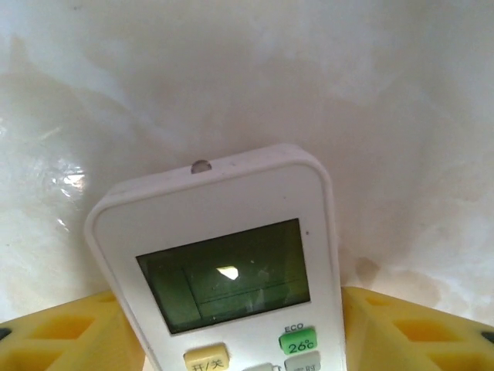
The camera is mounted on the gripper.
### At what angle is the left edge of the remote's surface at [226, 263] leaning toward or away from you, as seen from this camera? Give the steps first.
Normal (right, down, forward): (0.12, 0.37, -0.92)
Result: toward by 4°

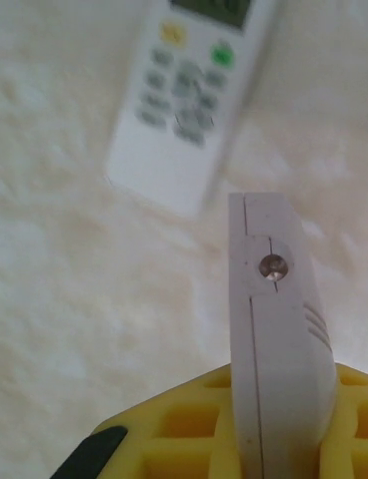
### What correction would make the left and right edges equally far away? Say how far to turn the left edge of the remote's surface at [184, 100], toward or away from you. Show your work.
Normal (right, down, forward): (-0.42, 0.18, -0.89)
Result: turn it toward me by 25°

